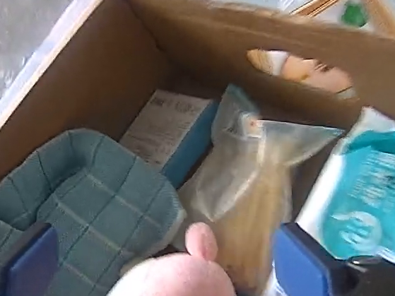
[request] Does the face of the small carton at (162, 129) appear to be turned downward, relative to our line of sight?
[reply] no
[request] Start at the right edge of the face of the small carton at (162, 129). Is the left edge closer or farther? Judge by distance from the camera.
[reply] farther
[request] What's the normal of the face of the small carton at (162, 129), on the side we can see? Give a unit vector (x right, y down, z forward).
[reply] x=-0.53, y=-0.59, z=-0.61
